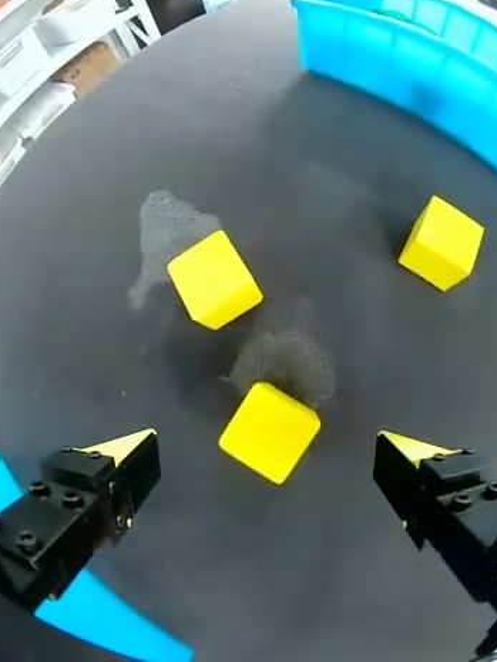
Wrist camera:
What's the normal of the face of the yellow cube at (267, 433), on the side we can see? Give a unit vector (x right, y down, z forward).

(-0.15, -0.19, -0.97)

